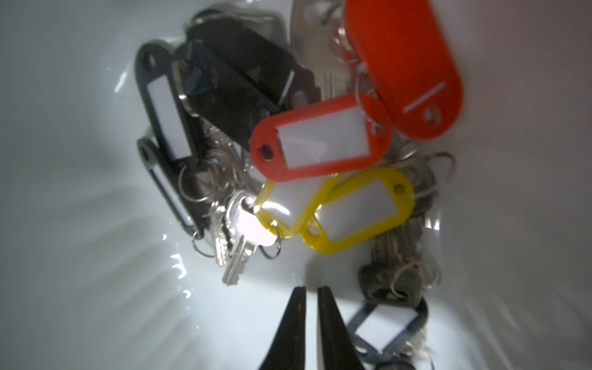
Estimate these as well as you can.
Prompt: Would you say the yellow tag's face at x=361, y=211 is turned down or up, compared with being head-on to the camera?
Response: down

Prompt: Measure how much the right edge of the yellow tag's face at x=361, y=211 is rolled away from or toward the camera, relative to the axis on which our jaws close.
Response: toward the camera by 12 deg

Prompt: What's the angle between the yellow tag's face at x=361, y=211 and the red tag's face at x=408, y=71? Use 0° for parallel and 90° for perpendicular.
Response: 6 deg

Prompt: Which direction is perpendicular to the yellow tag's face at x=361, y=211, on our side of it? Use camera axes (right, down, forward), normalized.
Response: (-0.24, 0.32, -0.92)

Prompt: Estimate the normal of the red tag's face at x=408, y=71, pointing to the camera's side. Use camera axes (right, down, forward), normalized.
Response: (-0.14, 0.30, -0.94)

